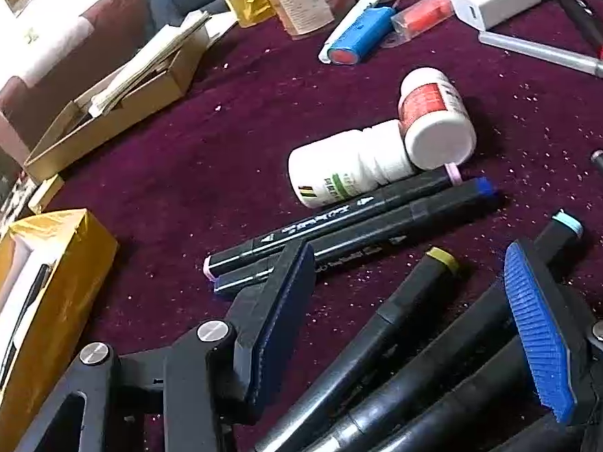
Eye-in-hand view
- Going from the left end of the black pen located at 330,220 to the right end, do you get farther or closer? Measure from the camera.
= closer
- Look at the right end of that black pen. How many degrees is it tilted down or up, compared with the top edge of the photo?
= up by 21 degrees
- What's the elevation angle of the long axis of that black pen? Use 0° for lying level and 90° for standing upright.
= 1 degree
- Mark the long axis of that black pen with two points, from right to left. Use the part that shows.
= 458,169 and 202,268
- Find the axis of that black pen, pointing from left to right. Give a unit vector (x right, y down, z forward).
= x=0.87, y=-0.34, z=-0.34
